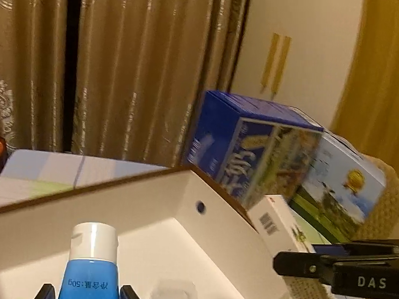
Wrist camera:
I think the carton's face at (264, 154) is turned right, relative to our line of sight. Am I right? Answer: Yes
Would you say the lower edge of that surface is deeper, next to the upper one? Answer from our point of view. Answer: Yes
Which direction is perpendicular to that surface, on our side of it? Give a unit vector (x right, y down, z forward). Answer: [0.52, 0.52, -0.68]
